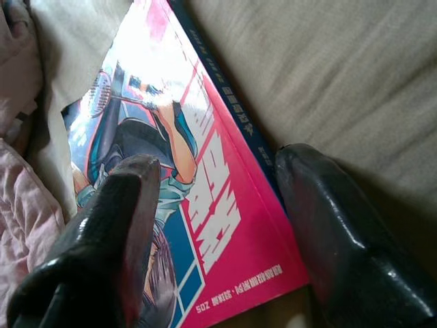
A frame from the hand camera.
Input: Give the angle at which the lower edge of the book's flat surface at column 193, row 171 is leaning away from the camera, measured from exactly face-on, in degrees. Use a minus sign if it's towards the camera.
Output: -7
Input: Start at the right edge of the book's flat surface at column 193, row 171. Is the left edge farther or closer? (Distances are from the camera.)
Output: farther
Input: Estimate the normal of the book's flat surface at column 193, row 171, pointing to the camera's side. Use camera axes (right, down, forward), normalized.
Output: [-0.70, -0.09, -0.71]
